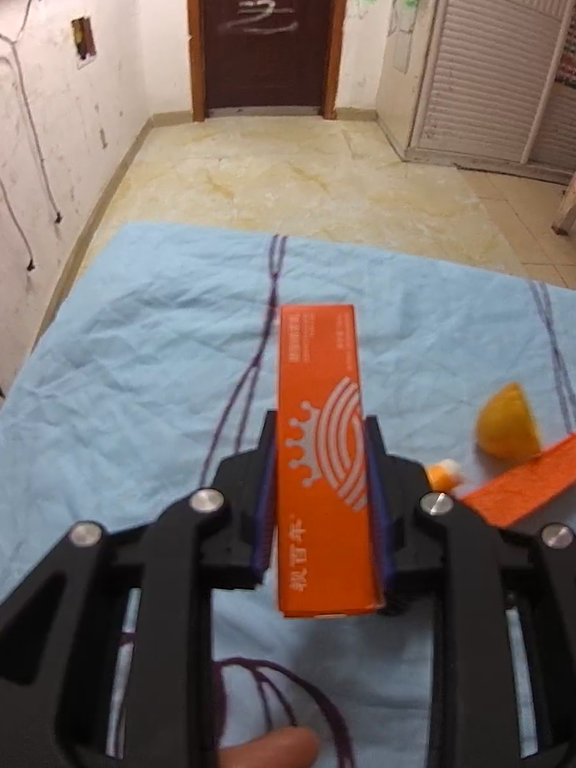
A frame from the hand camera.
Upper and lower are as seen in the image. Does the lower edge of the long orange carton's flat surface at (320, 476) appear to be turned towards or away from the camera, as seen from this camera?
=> Towards the camera
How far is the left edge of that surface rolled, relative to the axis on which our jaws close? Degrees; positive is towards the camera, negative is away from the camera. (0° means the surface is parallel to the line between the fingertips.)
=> 1
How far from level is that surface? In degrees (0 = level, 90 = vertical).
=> 8 degrees
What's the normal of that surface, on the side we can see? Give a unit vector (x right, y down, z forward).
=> (-0.04, -0.42, -0.91)
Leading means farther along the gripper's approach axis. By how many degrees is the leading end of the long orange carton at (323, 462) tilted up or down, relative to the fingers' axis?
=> 43 degrees up
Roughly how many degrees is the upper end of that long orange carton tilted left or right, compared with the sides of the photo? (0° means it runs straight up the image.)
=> 2 degrees left
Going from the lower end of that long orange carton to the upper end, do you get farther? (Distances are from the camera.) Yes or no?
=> Yes
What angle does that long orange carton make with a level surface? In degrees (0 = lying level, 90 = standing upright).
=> 6 degrees
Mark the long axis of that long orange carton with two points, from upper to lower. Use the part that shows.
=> (318, 303) and (328, 618)
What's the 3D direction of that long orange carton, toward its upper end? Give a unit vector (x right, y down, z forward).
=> (0.01, -0.91, 0.42)
